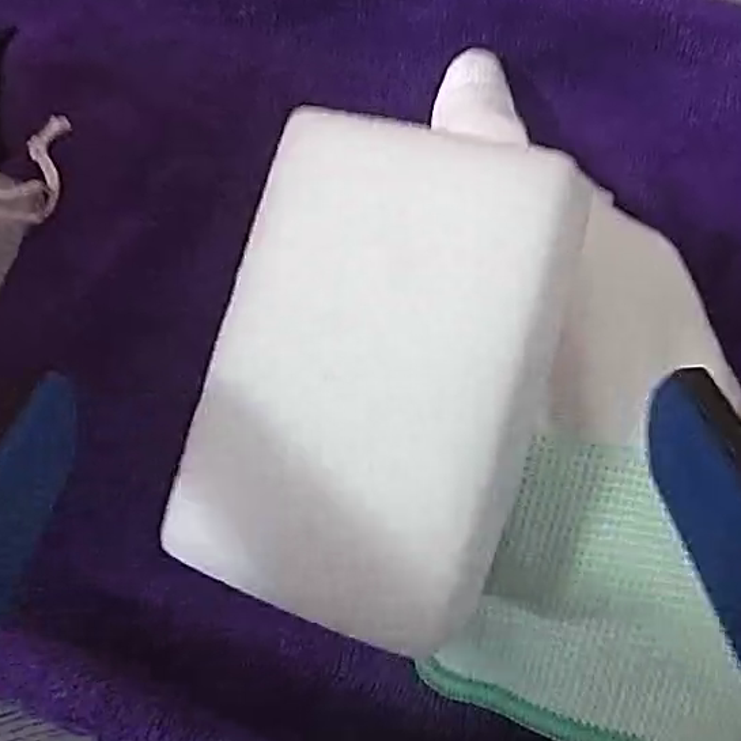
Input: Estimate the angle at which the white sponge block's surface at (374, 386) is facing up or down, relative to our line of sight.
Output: Down by 5 deg.
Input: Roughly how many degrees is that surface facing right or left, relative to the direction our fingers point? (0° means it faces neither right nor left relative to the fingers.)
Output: Left by 23 deg.
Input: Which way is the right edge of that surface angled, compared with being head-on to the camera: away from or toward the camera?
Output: Toward the camera.
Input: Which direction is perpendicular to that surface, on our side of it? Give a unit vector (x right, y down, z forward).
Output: [-0.35, 0.07, -0.94]
